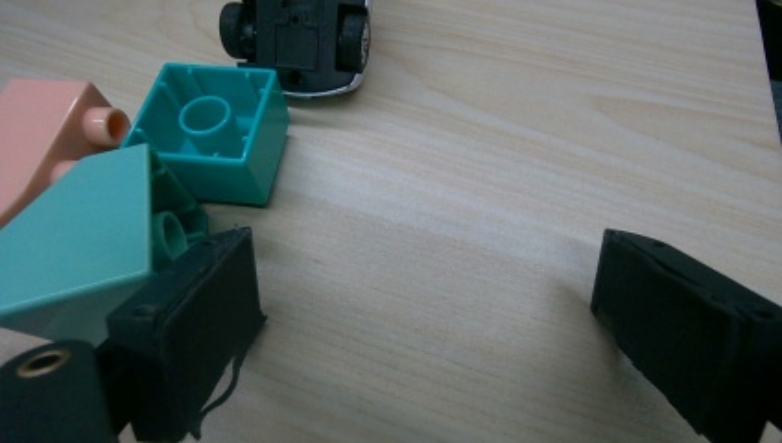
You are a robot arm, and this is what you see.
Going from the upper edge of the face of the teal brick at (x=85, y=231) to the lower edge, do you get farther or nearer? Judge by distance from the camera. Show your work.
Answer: Normal (right, down, forward): [0.04, -0.49, -0.87]
Result: nearer
